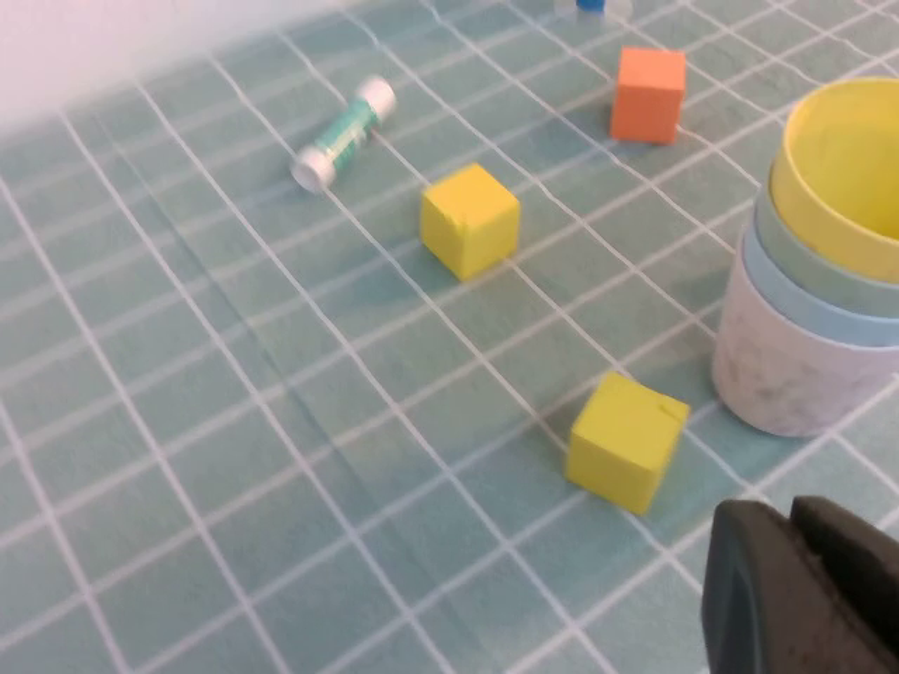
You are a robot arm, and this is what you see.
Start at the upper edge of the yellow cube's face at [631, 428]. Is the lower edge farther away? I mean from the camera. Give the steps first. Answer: Normal (right, down, forward): [-0.03, -0.60, -0.80]
Result: No
